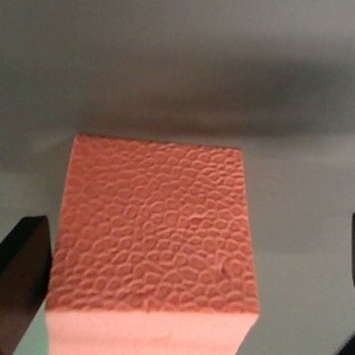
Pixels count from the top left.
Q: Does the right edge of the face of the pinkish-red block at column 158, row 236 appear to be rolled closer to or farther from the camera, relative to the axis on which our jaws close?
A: Farther.
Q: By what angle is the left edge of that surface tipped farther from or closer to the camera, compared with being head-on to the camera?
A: 8° closer.
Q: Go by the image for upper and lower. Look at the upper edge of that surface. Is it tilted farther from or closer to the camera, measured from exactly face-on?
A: Farther.
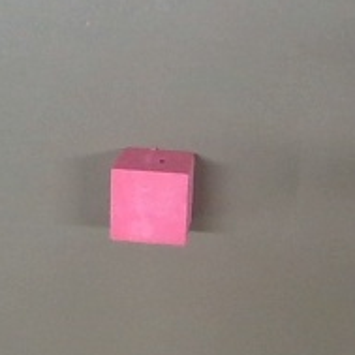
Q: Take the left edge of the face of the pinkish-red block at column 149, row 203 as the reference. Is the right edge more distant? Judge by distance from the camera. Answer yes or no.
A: No.
